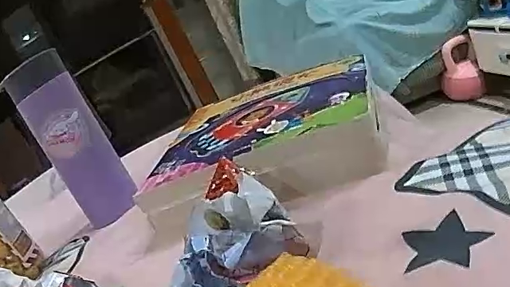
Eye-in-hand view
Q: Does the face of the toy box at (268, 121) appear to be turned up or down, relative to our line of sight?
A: up
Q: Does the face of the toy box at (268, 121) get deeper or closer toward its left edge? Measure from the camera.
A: deeper
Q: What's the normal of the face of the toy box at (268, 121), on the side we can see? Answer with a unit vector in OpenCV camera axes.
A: x=-0.41, y=-0.85, z=-0.33
